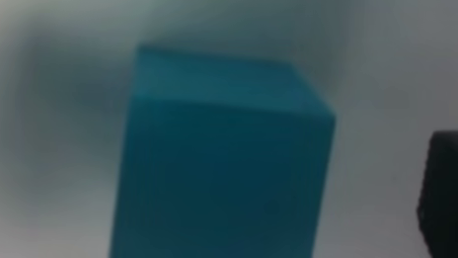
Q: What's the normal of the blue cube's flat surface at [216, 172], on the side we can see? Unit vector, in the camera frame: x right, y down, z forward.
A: [0.14, 0.26, -0.96]
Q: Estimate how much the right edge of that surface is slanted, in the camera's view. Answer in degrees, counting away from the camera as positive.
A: 7
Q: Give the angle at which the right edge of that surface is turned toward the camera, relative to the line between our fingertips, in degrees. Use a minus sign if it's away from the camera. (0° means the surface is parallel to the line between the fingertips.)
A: -2
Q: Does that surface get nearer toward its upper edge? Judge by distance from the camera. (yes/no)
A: Yes
